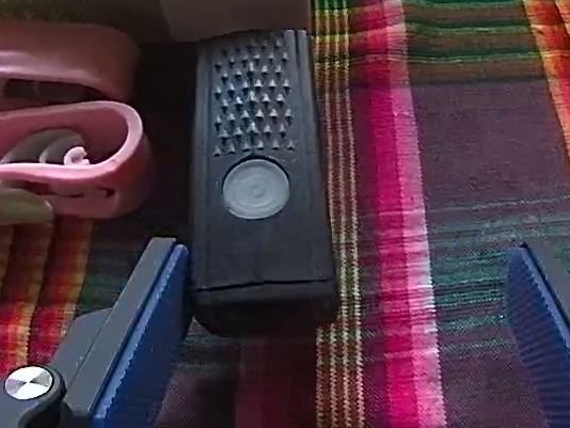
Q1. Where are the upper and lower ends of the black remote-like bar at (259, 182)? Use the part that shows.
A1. (255, 30) and (266, 334)

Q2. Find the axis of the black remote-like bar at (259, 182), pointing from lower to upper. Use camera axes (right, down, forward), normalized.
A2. (-0.05, -0.88, 0.47)

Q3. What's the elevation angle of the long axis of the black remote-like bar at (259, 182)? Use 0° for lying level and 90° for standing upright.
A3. 0°.

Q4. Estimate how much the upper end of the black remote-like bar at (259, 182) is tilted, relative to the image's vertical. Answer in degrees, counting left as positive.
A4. 2

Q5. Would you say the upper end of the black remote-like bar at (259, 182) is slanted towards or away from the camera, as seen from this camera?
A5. Away from the camera.

